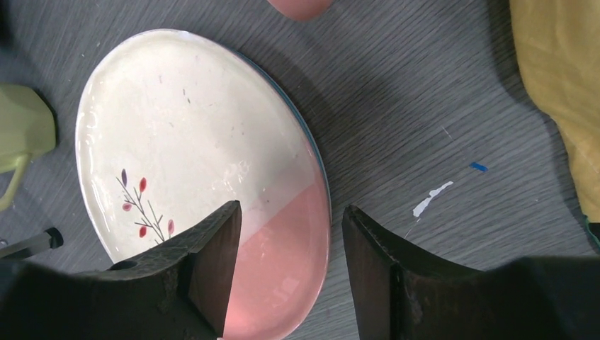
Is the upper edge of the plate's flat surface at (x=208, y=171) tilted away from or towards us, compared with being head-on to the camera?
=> Towards
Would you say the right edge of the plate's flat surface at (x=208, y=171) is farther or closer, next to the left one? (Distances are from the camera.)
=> Closer
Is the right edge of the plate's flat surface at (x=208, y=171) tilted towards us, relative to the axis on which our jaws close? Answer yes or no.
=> Yes
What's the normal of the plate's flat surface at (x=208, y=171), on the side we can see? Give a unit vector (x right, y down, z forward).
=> x=-0.43, y=0.25, z=-0.87
